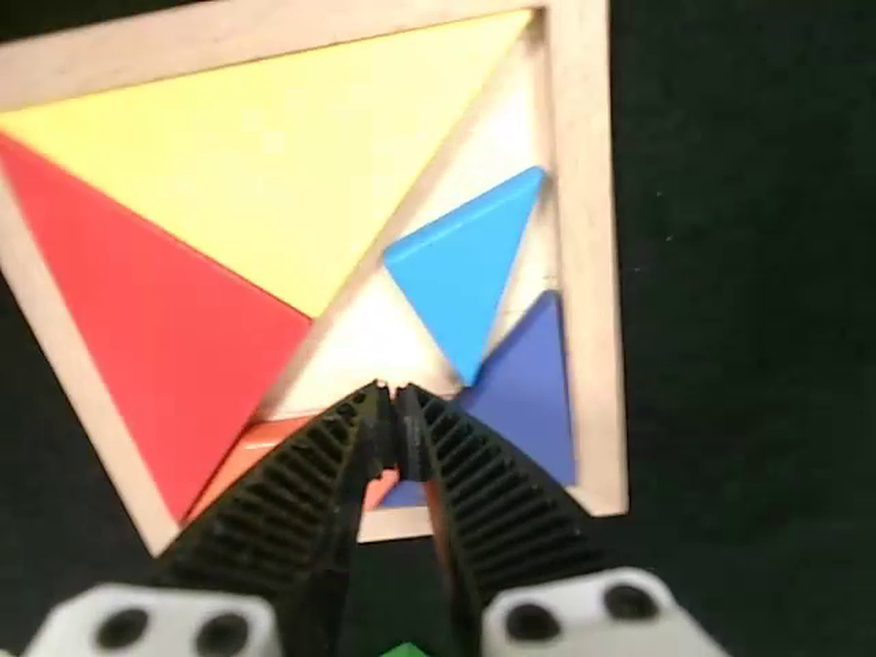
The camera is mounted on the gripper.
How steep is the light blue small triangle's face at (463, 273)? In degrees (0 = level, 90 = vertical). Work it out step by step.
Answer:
Normal (right, down, forward): [0.00, 0.42, -0.91]
Up: [0.05, 0.45, -0.89]
Result: 3°.
